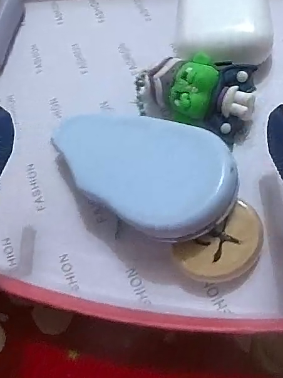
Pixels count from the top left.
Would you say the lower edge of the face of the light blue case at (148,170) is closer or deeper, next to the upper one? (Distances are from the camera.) closer
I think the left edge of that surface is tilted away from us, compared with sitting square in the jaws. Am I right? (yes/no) yes
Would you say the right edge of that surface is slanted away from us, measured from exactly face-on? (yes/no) no
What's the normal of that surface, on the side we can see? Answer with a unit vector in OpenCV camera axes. x=-0.40, y=-0.41, z=-0.82
